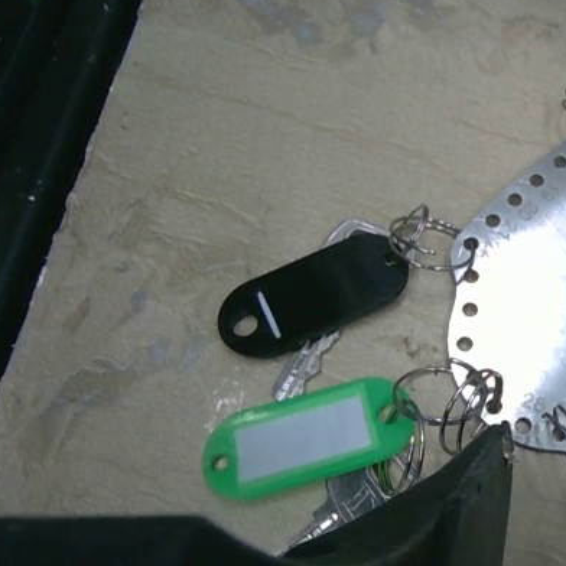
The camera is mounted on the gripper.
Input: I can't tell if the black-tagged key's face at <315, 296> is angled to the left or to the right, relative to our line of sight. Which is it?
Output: Left
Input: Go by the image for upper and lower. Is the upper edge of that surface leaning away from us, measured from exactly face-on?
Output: Yep
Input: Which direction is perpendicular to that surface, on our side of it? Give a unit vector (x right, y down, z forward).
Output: x=-0.24, y=-0.37, z=-0.90
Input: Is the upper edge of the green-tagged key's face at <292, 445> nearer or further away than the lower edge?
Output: Further away
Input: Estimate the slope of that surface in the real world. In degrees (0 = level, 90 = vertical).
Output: 2 degrees
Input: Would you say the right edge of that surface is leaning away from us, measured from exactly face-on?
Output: Nope
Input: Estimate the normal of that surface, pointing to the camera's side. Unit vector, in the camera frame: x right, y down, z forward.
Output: x=-0.23, y=-0.40, z=-0.89
